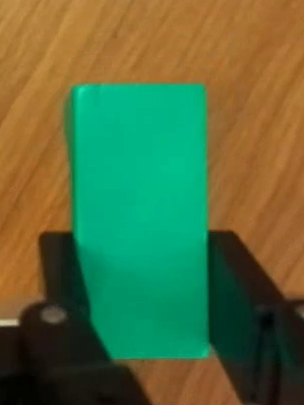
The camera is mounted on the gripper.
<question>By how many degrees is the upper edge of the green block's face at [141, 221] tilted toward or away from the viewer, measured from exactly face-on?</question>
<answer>4° toward the viewer</answer>
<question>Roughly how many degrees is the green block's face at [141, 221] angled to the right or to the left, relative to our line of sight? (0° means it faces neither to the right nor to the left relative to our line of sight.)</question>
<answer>10° to the right</answer>
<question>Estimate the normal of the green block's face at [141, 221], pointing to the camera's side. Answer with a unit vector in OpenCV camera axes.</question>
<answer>(0.19, 0.04, -0.98)</answer>
